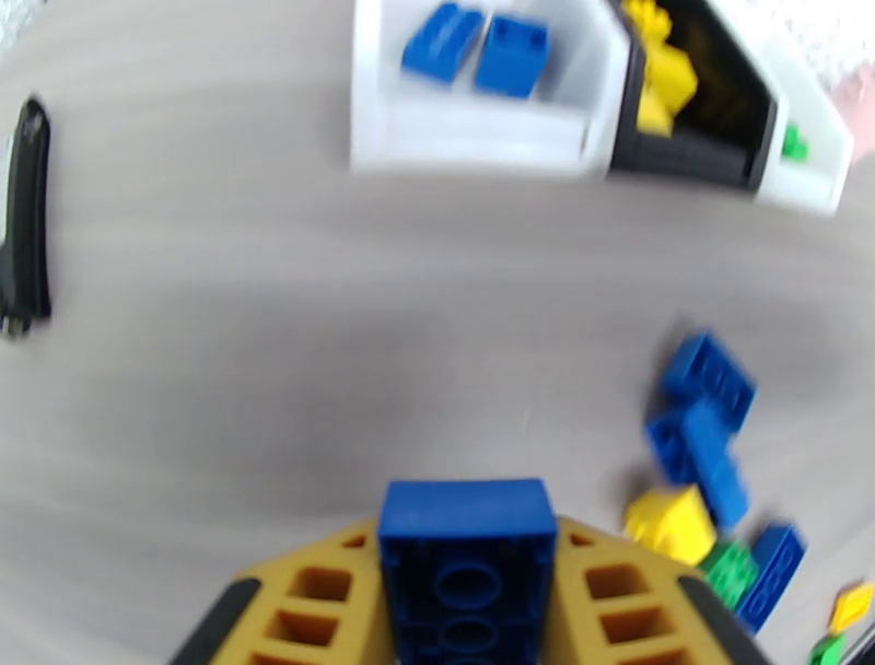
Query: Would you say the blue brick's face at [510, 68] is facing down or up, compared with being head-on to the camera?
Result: down
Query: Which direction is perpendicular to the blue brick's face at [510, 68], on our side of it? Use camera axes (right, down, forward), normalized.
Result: x=-0.19, y=0.93, z=-0.31
